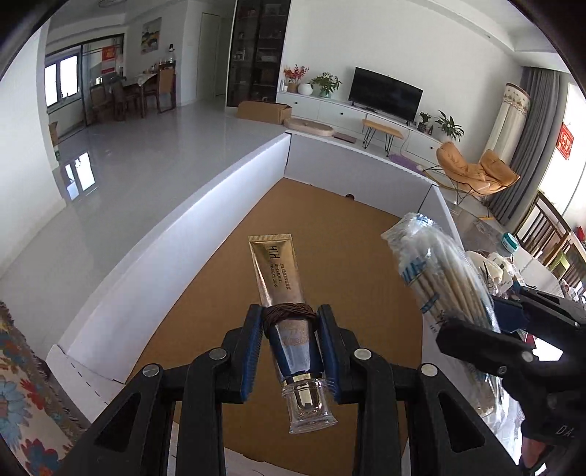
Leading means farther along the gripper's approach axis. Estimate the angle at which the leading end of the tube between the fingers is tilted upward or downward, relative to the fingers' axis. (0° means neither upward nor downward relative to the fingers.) 32 deg up
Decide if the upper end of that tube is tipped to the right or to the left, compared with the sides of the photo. left
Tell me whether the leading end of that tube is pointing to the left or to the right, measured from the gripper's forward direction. left
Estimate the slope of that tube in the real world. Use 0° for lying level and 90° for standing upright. 1 deg
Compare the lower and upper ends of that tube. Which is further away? upper
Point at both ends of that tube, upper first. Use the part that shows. 271,231 and 312,431
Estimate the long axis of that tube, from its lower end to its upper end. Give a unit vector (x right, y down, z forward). [-0.19, -0.68, 0.71]
